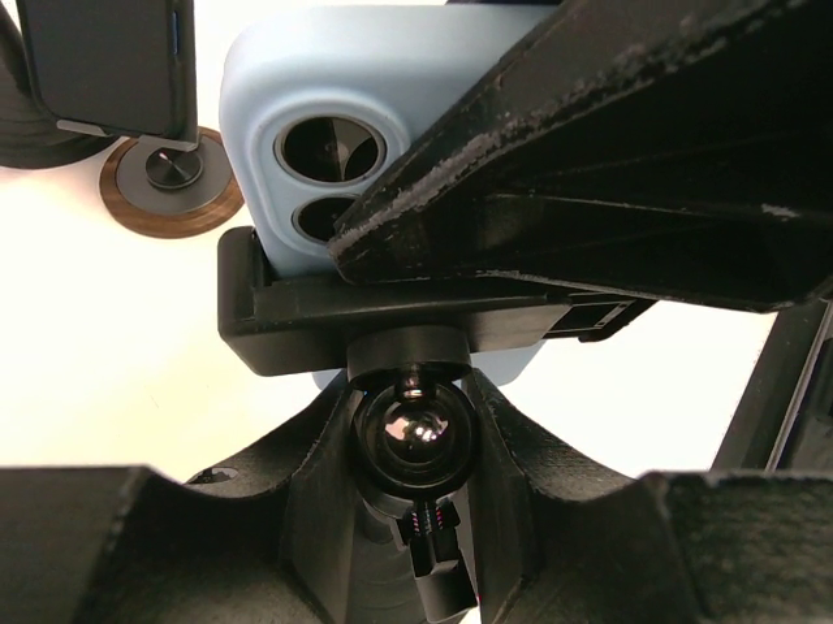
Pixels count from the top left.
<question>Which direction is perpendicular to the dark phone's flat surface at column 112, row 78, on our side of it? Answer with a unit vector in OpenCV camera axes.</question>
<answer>[-0.06, 0.42, -0.90]</answer>
